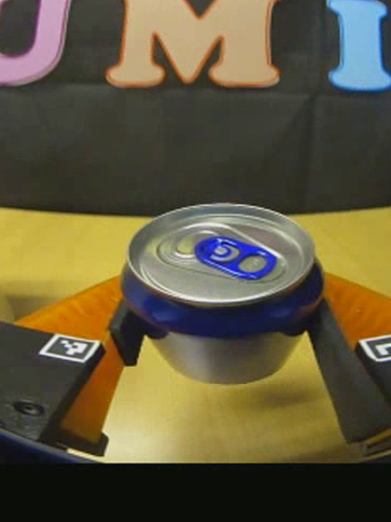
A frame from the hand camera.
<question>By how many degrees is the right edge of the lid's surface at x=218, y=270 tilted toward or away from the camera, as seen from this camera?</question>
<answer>0°</answer>
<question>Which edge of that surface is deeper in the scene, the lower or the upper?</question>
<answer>the upper edge</answer>
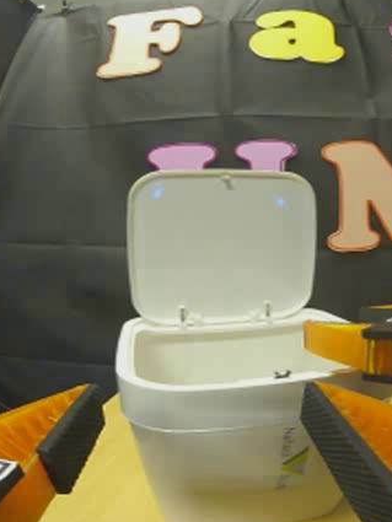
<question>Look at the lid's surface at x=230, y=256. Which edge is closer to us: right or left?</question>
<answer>the left edge</answer>
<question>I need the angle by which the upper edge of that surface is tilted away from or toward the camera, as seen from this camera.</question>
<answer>toward the camera by 11°</answer>
